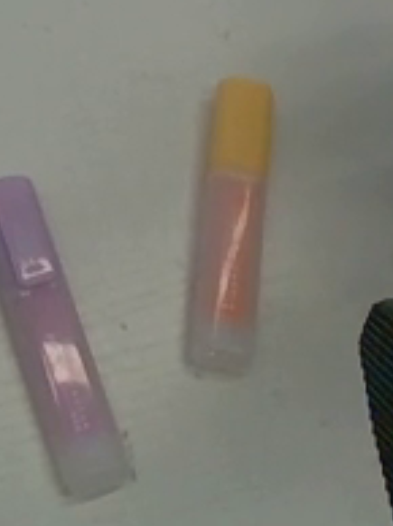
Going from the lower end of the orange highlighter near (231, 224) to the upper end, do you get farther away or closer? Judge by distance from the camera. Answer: farther away
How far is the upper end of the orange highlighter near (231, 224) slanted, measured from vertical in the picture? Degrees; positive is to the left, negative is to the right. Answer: -5
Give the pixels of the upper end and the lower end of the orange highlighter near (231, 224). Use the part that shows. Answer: (244, 77) and (219, 372)
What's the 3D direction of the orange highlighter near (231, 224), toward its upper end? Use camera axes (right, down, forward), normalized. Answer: (0.10, -0.95, 0.29)
